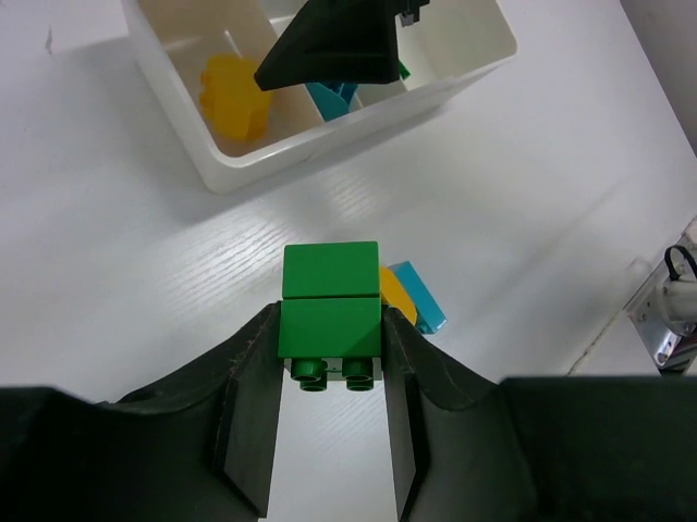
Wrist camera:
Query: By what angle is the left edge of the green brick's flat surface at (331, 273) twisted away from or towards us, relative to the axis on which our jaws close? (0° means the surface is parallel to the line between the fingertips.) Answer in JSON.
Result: {"direction": "away", "degrees": 6}
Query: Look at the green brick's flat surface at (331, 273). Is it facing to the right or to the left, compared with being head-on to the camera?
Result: left
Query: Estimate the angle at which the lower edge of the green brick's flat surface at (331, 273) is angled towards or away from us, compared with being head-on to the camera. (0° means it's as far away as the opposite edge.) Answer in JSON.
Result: {"direction": "towards", "degrees": 24}
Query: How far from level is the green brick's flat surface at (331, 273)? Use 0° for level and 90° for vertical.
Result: 35 degrees
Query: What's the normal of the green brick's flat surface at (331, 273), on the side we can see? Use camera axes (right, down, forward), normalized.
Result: (-0.11, -0.44, -0.89)
